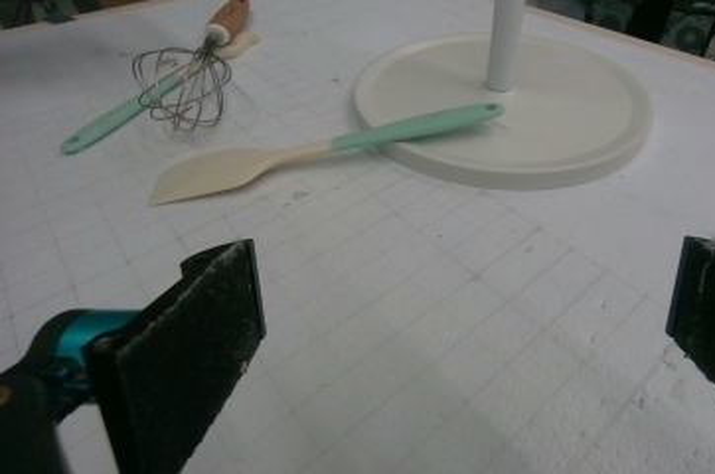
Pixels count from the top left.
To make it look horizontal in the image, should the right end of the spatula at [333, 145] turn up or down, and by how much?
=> Turn it 12 degrees down.
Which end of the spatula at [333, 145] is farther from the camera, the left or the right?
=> Left.
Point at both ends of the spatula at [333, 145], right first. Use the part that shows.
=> [503, 108] and [144, 187]
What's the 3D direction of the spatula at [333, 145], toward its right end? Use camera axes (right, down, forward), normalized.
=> x=0.97, y=-0.22, z=-0.12
